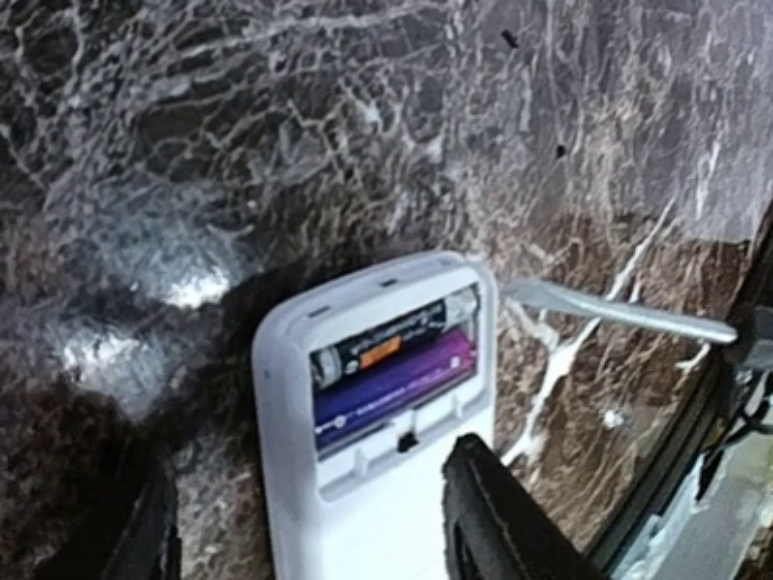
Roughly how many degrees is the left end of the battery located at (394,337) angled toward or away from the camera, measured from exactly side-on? 42° toward the camera
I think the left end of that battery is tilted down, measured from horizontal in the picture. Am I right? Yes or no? yes
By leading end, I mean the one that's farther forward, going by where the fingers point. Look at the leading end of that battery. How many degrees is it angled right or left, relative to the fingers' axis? 52° right
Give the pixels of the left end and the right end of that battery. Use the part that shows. (308,373) and (480,297)
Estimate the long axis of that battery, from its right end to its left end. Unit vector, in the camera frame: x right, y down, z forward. [-0.70, 0.26, -0.67]
